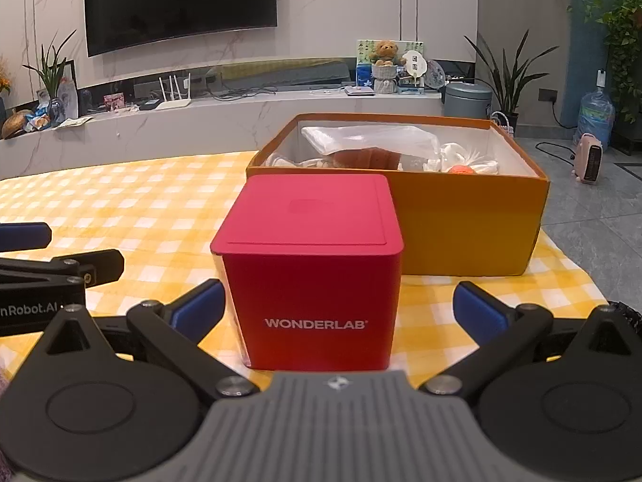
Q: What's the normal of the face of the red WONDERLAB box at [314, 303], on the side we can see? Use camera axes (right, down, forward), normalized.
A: (-0.03, 0.54, -0.84)
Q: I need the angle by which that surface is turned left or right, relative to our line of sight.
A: 3 degrees left
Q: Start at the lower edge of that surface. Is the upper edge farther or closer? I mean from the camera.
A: closer
